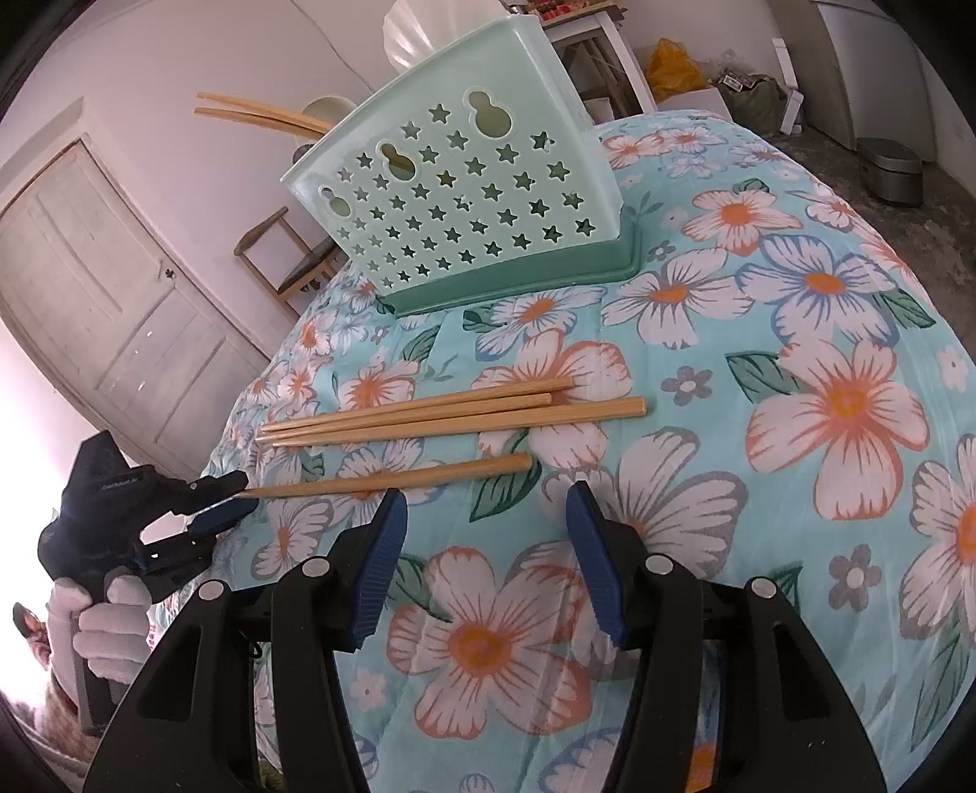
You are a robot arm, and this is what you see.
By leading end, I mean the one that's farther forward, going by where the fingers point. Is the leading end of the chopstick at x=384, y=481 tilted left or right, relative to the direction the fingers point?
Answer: left
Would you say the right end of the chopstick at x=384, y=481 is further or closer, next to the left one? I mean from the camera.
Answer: closer
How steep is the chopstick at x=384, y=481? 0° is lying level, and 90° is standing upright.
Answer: 1 degree
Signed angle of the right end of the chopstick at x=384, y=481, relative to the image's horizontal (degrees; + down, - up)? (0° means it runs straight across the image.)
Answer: -6
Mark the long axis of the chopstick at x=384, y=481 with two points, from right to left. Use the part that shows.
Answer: x=533, y=461 and x=236, y=494
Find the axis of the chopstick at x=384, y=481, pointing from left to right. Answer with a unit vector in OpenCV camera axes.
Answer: [0.88, -0.21, -0.42]
